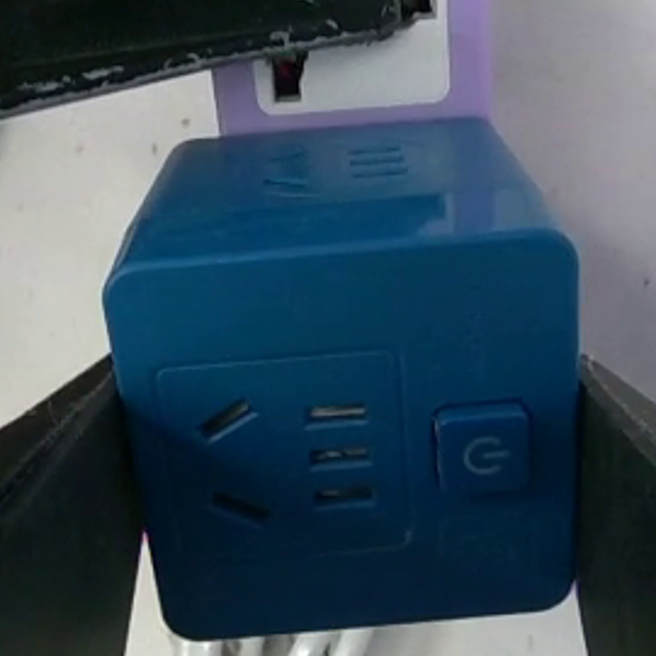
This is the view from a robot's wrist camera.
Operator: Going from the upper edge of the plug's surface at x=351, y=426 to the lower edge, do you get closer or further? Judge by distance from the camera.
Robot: Further
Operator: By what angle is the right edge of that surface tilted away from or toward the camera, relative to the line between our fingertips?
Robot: Away by 1 degree
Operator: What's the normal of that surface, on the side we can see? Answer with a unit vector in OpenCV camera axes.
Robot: x=-0.01, y=0.42, z=-0.91
